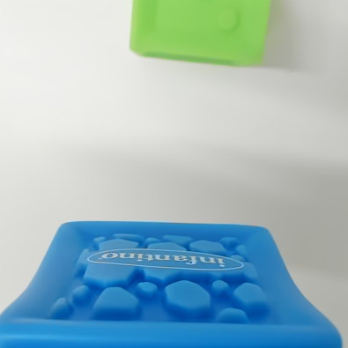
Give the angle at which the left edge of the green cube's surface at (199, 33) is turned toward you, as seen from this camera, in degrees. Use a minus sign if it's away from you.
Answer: 5
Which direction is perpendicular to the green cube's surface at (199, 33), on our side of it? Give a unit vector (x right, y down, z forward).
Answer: (0.03, 0.16, -0.99)
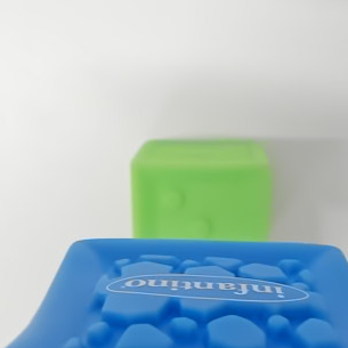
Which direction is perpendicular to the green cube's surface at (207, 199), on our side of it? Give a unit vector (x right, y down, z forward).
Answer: (-0.07, 0.27, -0.96)
